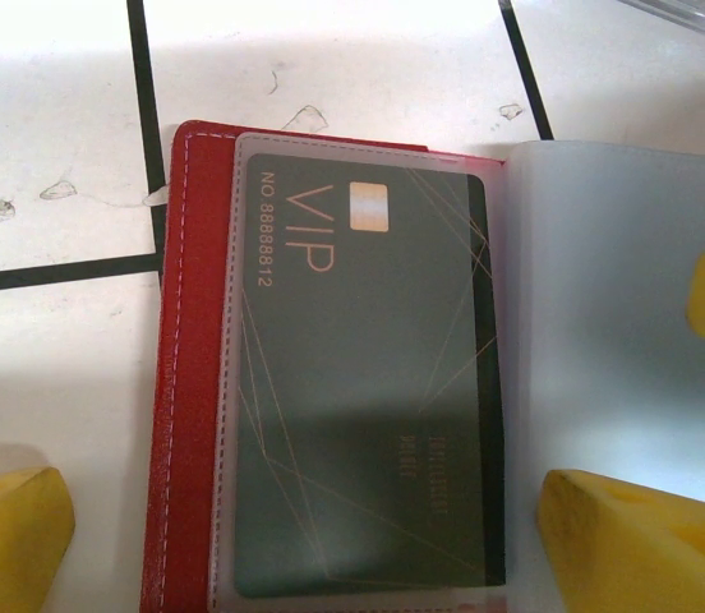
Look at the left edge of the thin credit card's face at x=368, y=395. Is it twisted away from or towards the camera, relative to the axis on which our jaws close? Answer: Towards
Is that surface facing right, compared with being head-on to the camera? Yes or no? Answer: Yes
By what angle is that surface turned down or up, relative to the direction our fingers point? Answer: Up by 40°
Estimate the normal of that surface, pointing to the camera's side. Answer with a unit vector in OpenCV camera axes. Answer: (0.26, -0.24, -0.94)
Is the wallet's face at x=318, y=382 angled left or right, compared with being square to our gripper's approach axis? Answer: Right
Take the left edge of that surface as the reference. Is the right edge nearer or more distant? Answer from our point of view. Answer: More distant
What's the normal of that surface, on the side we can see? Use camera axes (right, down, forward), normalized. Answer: (0.24, -0.24, -0.94)
